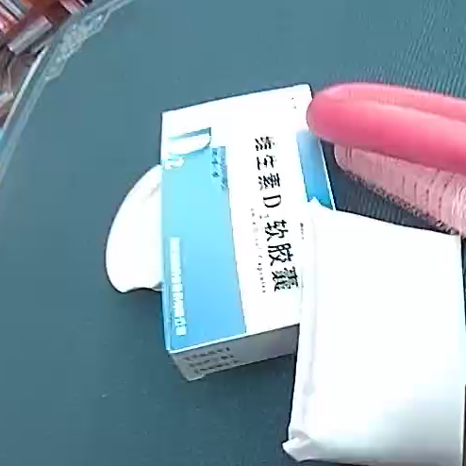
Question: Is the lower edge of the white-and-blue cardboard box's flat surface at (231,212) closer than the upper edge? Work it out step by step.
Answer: Normal (right, down, forward): [-0.27, -0.55, -0.79]
Result: yes

